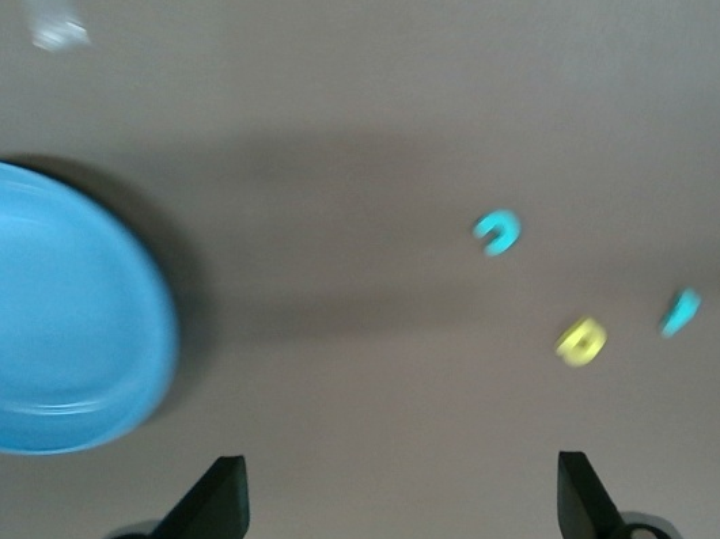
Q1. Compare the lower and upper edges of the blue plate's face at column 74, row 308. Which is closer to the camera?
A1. Upper.

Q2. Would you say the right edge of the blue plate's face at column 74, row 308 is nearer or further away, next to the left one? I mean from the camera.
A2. Nearer.

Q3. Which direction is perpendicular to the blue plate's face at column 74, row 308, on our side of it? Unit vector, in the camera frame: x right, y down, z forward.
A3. [-0.13, 0.33, -0.94]

